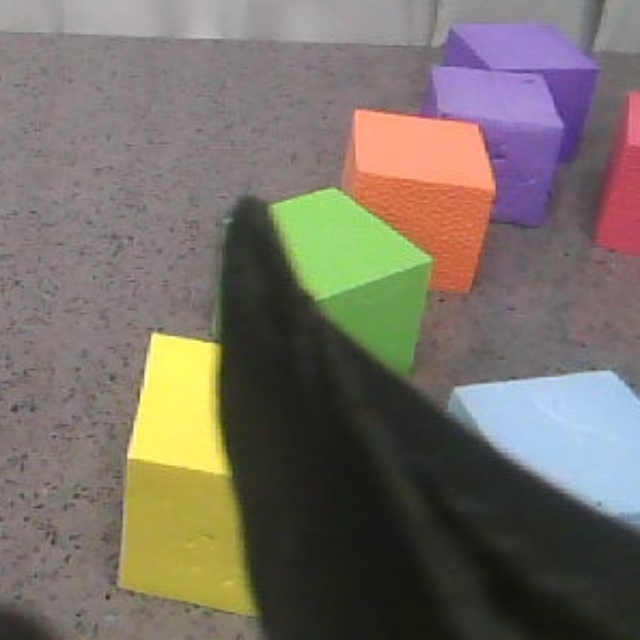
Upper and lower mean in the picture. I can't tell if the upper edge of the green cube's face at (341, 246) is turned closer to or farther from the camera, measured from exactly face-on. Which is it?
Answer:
Farther.
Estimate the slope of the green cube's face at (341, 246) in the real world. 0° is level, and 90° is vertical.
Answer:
1 deg.
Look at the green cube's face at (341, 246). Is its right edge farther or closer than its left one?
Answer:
Farther.
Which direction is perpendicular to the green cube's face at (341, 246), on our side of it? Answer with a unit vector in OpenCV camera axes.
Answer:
x=0.13, y=-0.78, z=-0.62
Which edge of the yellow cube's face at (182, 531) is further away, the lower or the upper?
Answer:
Lower.
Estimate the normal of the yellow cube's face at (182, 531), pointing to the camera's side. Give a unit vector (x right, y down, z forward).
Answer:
x=-0.03, y=0.63, z=-0.77
